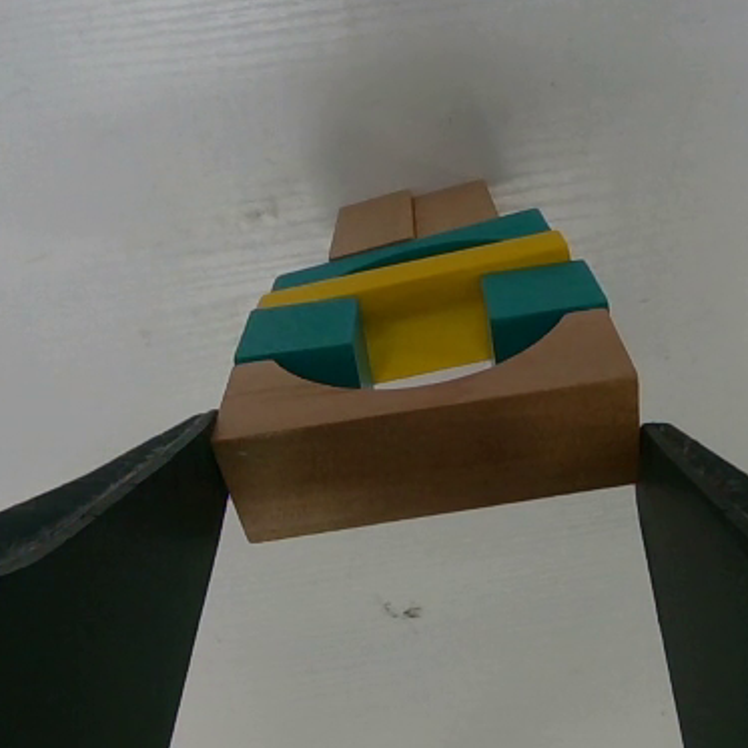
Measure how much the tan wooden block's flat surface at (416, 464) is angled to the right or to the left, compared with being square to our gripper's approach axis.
4° to the right
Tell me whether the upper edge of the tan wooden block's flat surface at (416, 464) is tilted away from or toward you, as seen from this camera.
toward me
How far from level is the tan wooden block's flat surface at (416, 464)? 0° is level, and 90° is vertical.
1°
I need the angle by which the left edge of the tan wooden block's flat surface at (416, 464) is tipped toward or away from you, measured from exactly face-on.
0°
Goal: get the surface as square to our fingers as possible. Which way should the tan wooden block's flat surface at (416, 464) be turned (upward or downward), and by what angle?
turn it 23° downward
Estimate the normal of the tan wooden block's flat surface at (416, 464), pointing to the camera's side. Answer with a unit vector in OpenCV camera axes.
(-0.04, 0.49, -0.87)
